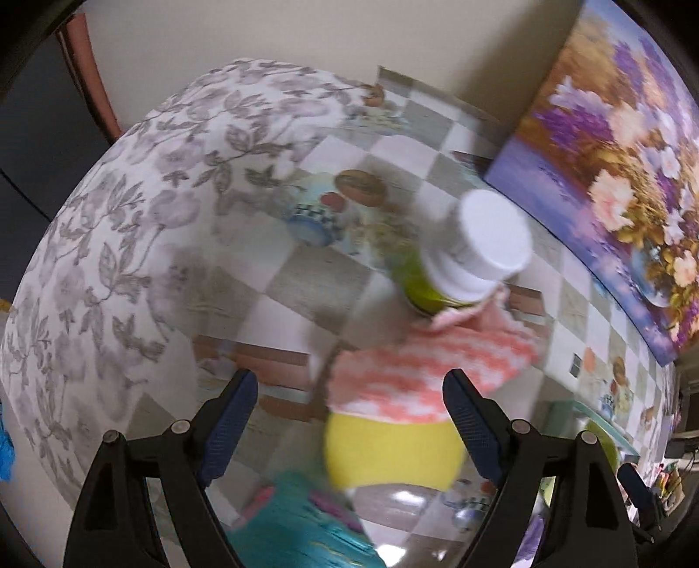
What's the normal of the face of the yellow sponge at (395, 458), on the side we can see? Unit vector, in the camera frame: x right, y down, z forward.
[0.12, -0.26, -0.96]
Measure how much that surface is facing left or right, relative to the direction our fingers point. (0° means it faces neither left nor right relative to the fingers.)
Right by 7°
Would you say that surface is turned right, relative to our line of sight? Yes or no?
Yes
